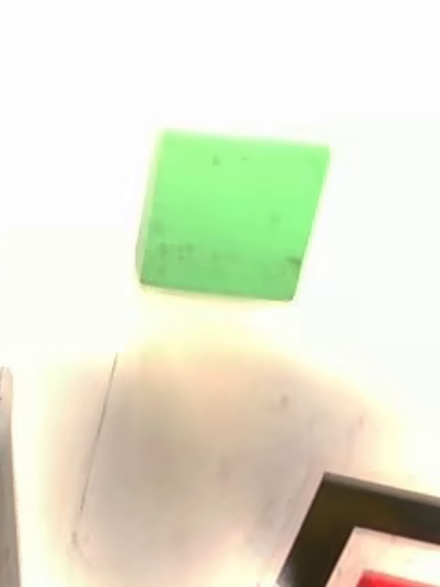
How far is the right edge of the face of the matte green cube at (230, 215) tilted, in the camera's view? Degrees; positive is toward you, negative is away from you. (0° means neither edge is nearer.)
-5

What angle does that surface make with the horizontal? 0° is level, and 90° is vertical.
1 deg.

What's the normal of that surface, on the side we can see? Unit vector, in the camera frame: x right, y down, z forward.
[0.07, 0.22, -0.97]

